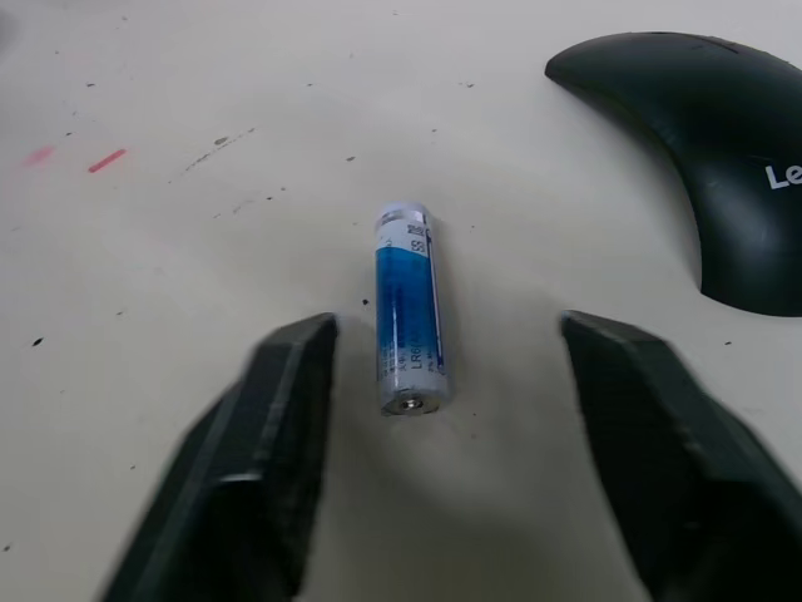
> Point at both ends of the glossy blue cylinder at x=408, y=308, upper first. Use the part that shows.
x=402, y=203 and x=415, y=414
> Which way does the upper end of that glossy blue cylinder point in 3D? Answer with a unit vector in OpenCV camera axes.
[-0.04, -0.80, 0.59]
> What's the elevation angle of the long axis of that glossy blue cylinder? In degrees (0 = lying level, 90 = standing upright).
2 degrees.
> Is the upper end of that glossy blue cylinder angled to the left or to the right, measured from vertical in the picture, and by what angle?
4 degrees left.
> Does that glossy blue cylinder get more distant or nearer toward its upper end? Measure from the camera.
More distant.
